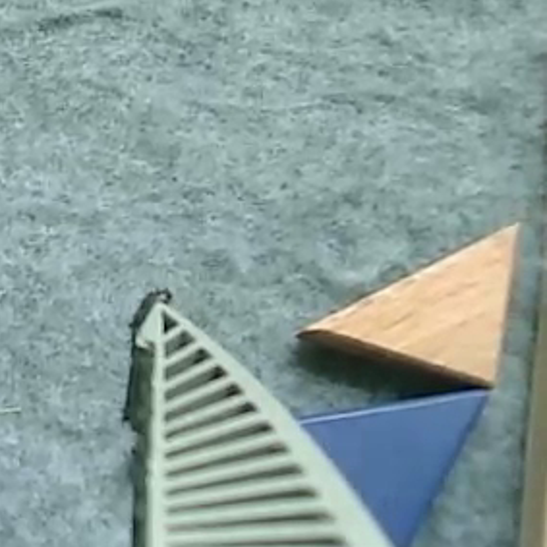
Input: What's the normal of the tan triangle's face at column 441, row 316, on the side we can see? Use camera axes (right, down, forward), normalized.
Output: (0.24, -0.32, -0.92)
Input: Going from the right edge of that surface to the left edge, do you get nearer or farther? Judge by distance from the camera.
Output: Nearer.
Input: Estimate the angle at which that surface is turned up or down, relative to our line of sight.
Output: 18 degrees up.
